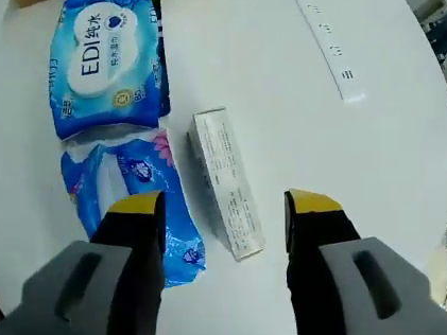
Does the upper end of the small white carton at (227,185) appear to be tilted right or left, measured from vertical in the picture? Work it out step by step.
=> Ends: upper (205,110); lower (251,257)
Result: left
